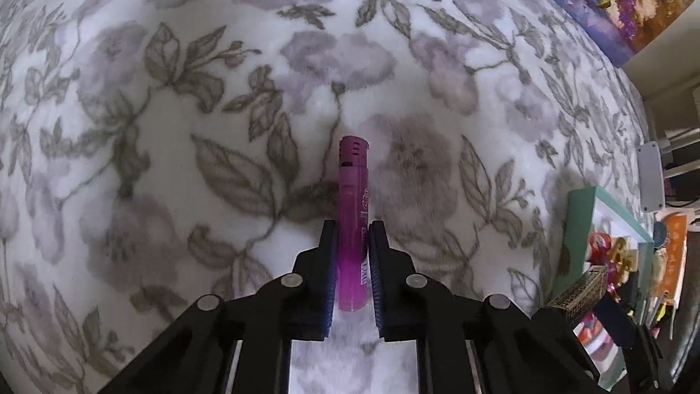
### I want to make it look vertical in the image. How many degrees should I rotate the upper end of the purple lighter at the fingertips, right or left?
turn it left by 1°

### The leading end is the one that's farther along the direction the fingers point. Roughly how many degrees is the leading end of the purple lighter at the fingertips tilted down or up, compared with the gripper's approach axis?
up by 61°

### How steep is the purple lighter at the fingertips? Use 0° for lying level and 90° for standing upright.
1°

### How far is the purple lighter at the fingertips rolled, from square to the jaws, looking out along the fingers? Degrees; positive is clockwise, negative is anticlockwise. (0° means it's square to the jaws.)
1

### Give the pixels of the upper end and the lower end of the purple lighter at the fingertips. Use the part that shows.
[354, 136] and [350, 310]

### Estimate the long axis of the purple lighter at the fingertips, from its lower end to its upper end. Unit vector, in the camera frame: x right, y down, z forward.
(0.02, -1.00, 0.10)

